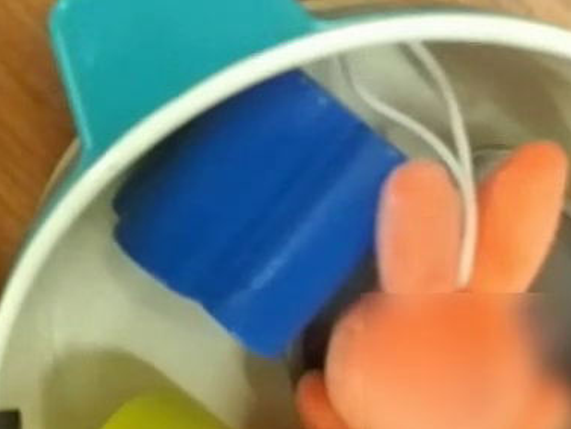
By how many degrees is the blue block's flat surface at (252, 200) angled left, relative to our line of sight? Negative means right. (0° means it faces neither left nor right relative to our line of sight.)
3
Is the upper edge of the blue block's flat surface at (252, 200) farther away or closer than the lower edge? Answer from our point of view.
Closer
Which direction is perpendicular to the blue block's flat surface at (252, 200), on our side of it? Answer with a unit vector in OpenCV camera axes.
[-0.03, 0.26, -0.96]
